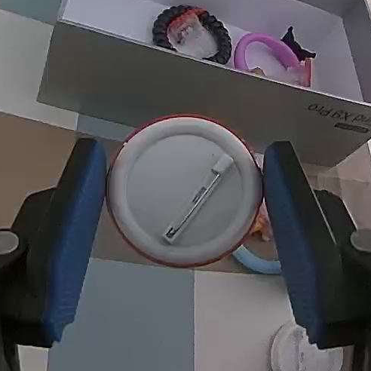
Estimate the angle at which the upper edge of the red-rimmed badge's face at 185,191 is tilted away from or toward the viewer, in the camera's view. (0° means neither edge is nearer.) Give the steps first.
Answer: Normal (right, down, forward): (-0.07, -0.06, -1.00)
Result: away from the viewer by 2 degrees
